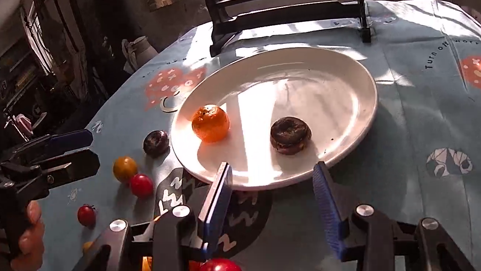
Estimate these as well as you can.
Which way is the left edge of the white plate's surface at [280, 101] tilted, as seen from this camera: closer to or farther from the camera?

Farther from the camera

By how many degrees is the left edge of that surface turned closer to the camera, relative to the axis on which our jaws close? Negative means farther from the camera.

-14

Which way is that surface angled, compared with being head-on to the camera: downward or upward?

Upward

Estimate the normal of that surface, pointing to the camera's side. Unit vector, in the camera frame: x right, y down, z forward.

x=-0.34, y=-0.68, z=-0.65

